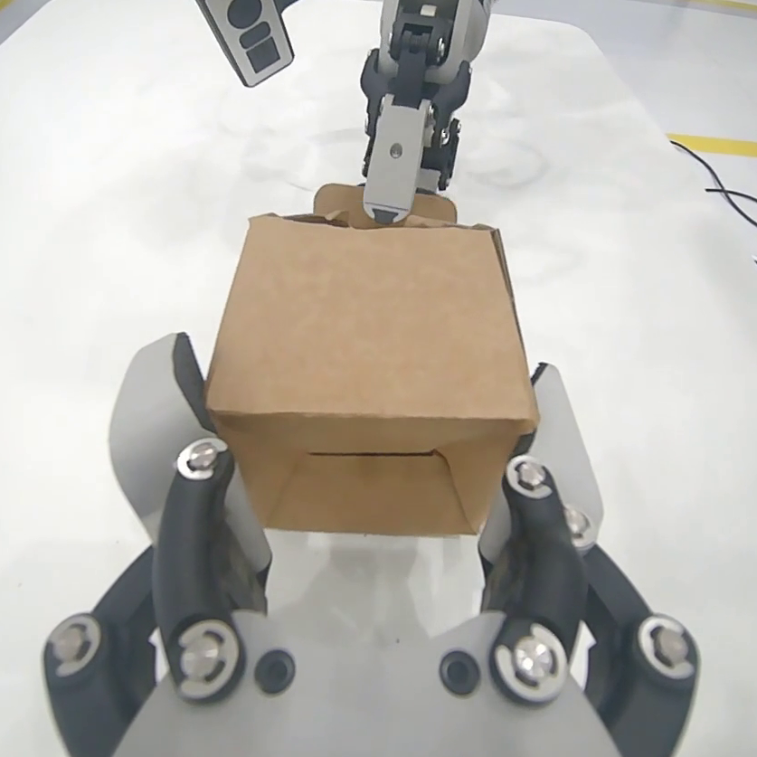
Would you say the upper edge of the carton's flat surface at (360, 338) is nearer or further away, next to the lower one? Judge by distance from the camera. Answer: further away
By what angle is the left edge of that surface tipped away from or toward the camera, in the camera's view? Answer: toward the camera by 1 deg
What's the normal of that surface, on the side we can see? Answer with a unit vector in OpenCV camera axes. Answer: (0.05, -0.59, -0.80)
